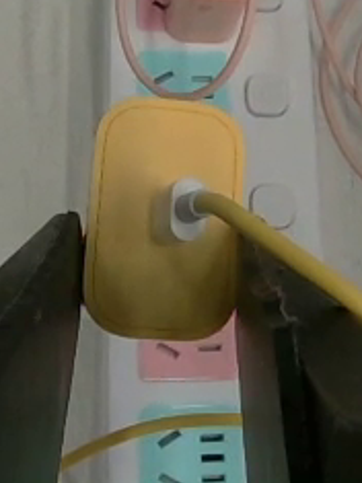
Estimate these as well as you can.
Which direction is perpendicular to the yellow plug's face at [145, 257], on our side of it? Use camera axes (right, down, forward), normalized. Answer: [0.09, -0.06, -0.99]
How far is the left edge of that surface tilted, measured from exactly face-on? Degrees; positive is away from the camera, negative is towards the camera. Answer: -3
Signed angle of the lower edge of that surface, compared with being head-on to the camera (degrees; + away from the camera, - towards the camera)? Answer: -2
